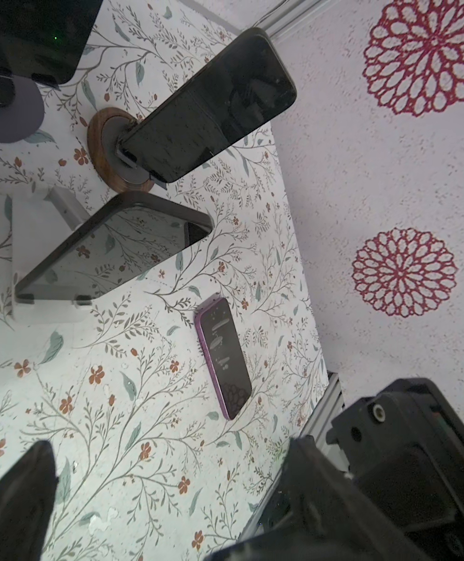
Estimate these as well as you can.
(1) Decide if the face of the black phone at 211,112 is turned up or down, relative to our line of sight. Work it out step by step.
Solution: Normal (right, down, forward): x=0.04, y=0.91, z=-0.42
Result: down
